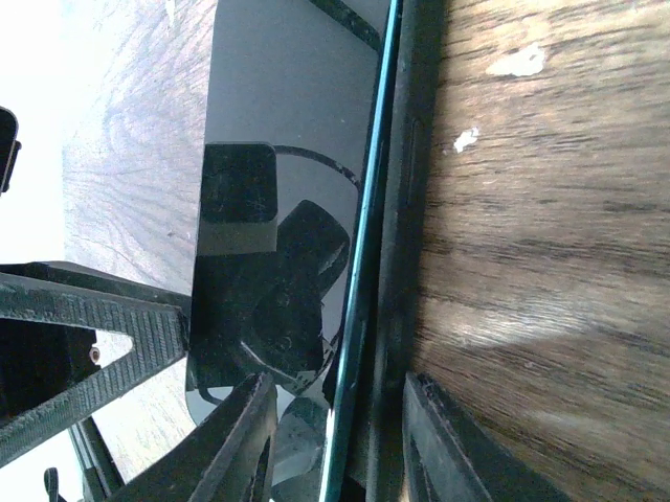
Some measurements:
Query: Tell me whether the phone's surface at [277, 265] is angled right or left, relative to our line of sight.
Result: left
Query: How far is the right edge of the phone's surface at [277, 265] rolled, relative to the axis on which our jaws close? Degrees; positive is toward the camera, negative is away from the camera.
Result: 27
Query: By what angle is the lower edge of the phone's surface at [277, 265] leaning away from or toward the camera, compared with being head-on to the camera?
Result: 4° away from the camera
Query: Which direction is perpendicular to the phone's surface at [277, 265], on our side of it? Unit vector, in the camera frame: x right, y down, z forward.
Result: [-0.46, 0.03, -0.89]
